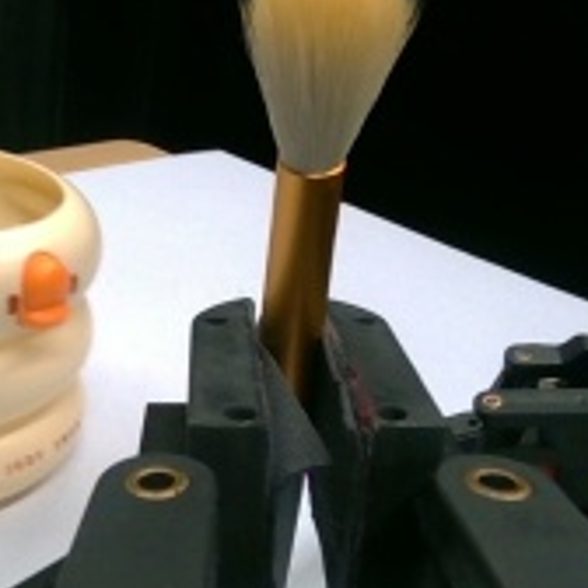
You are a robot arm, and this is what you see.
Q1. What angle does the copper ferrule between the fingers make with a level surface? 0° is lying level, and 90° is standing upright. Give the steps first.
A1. Ends: upper (313, 163); lower (287, 395)
Axis, lower to upper (right, down, forward): x=0.09, y=-0.89, z=-0.45
Up: x=0.22, y=-0.88, z=-0.43
Result: 82 degrees

